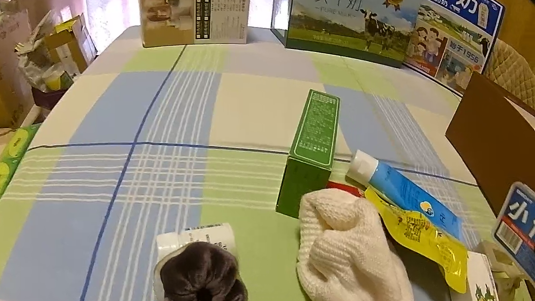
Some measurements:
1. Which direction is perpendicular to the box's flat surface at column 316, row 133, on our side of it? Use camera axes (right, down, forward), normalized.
[0.16, -0.77, -0.62]
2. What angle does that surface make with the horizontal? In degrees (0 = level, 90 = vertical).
1°.
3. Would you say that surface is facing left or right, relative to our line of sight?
Right.
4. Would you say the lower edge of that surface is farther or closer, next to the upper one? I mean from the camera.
Closer.
